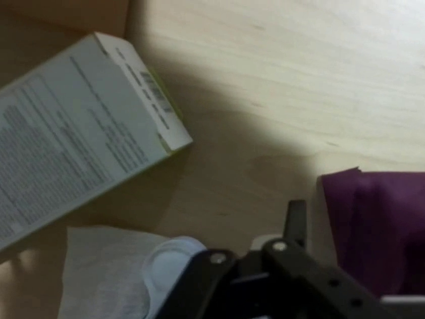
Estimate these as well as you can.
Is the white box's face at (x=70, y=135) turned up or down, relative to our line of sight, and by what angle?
9 degrees down

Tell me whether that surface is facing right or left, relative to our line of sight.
left

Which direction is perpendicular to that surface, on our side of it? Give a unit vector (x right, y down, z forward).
x=-0.24, y=0.18, z=-0.95

